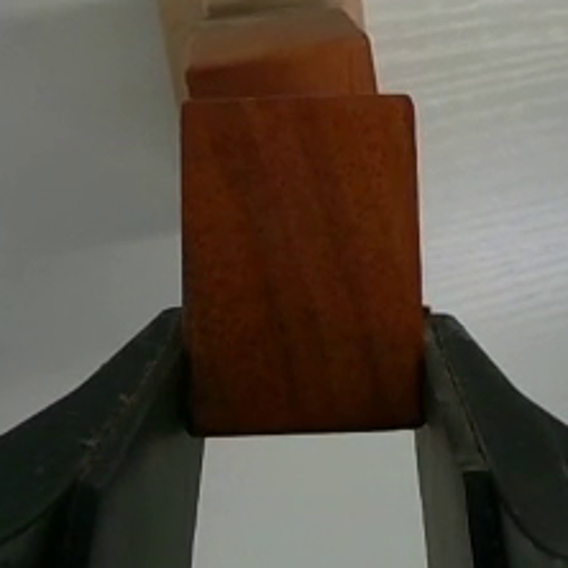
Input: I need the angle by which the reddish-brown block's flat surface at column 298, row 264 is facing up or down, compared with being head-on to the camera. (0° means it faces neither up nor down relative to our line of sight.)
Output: down by 3°
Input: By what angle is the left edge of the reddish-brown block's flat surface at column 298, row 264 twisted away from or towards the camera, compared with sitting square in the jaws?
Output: towards the camera by 1°
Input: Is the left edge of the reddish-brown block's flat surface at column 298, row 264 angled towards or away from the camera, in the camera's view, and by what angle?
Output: away from the camera by 2°
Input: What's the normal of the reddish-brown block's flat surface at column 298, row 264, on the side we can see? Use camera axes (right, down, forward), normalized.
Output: x=-0.04, y=0.06, z=-1.00
